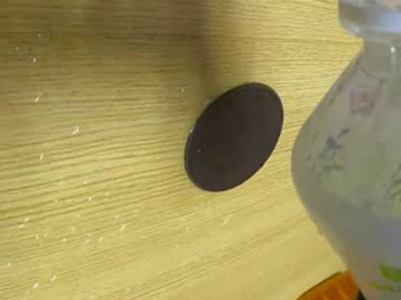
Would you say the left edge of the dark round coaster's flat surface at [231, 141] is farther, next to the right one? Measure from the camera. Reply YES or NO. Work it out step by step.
Normal (right, down, forward): x=0.58, y=0.43, z=-0.69
Result: NO
